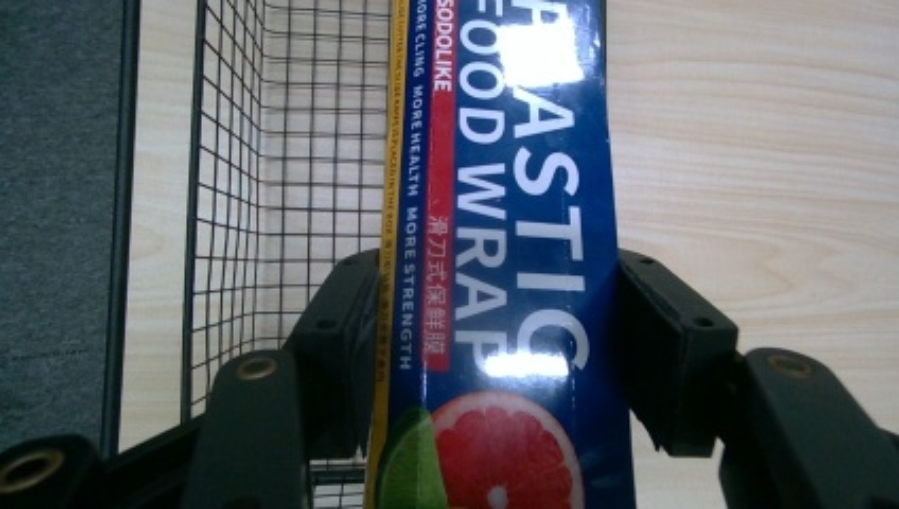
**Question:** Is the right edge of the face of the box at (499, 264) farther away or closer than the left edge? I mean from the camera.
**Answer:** Farther away

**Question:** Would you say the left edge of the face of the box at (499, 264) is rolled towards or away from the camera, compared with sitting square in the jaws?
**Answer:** Towards the camera

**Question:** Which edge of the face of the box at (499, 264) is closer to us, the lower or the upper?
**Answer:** The lower edge

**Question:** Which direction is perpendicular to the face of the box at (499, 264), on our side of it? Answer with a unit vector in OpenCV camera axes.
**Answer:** [0.18, -0.27, -0.95]

